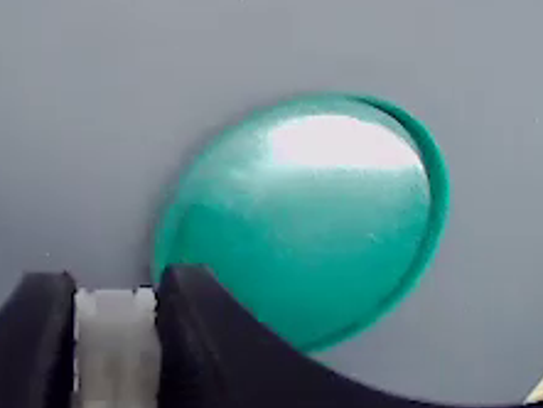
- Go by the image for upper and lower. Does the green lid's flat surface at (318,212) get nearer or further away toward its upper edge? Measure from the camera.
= nearer
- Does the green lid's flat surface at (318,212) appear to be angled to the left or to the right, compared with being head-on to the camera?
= right
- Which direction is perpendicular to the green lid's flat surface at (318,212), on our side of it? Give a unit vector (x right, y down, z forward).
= x=0.21, y=0.21, z=-0.96
